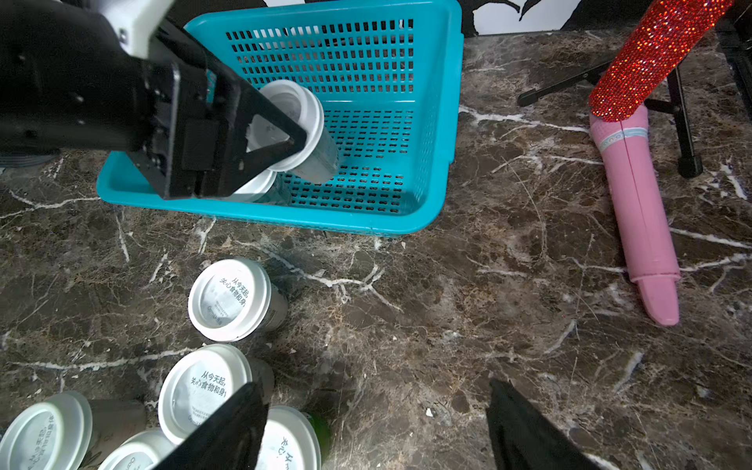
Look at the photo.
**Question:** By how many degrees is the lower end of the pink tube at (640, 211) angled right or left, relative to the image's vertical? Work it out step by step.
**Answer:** Ends: lower (665, 325); upper (616, 104)
Result: 13 degrees right

